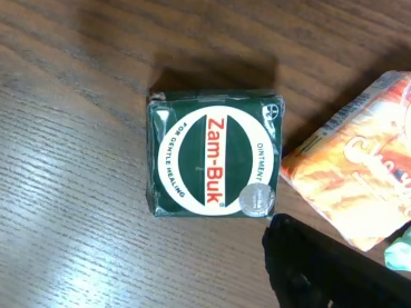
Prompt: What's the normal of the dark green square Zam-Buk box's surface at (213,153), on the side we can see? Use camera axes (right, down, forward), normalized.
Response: (0.20, 0.28, -0.94)

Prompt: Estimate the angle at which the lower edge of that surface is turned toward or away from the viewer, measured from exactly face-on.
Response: away from the viewer by 17°

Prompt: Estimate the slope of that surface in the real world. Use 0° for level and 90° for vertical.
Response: 1°

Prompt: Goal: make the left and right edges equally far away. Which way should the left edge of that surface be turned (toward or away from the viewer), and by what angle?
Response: turn it away from the viewer by 13°

